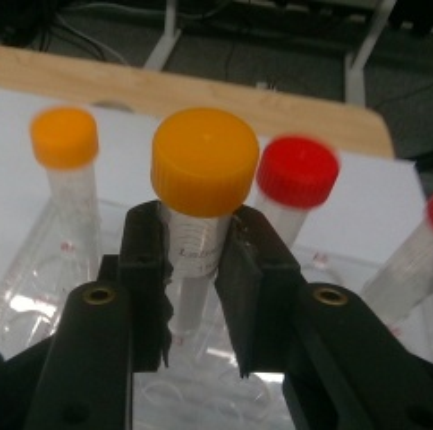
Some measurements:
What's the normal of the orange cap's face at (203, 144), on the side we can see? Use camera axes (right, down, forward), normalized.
[0.12, -0.54, -0.83]
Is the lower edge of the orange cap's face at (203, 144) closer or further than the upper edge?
Closer.
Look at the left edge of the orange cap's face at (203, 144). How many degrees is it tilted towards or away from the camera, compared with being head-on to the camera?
Towards by 6°.
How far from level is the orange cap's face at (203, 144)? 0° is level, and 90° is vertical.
7°.
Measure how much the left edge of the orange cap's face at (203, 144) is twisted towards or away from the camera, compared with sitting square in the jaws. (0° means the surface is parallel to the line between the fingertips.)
Away by 1°.
